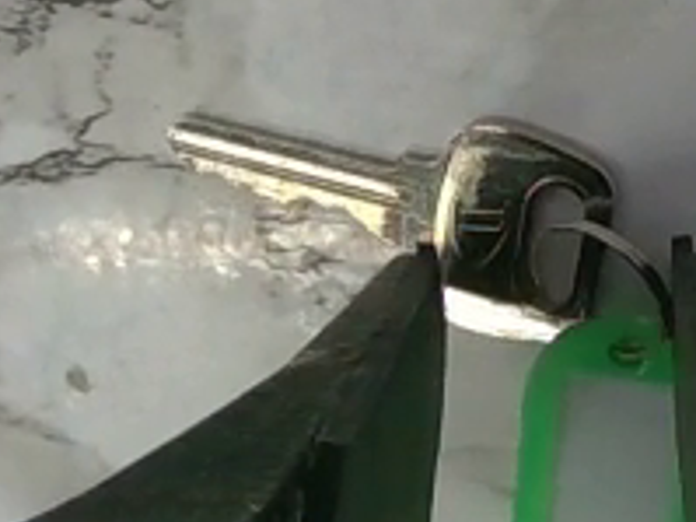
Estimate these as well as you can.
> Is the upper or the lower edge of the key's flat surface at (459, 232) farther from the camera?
lower
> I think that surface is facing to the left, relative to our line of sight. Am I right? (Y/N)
Y
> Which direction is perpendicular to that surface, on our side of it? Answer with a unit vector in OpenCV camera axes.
x=-0.43, y=0.39, z=-0.81
